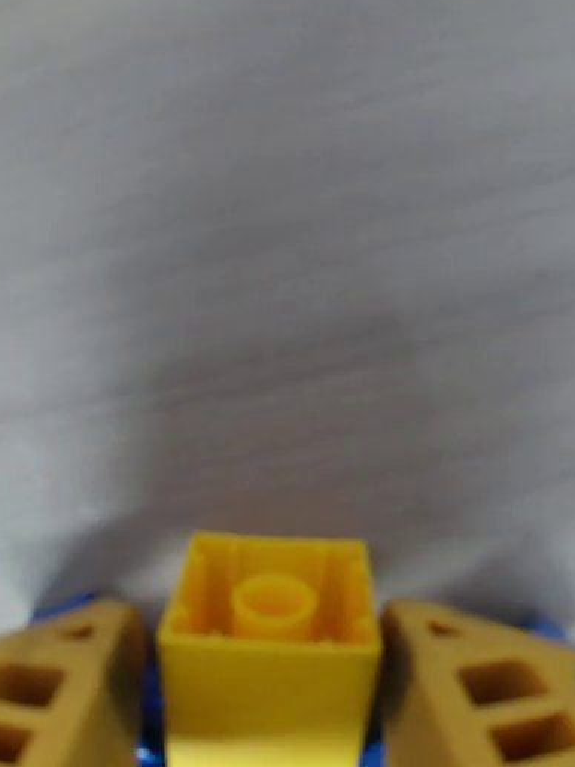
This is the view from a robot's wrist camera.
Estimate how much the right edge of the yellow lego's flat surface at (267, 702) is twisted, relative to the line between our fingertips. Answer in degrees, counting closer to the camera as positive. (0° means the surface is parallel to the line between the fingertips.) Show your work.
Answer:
Normal (right, down, forward): [-0.01, 0.19, -0.98]
Line between the fingertips: [1.00, -0.01, 0.03]
Result: 2
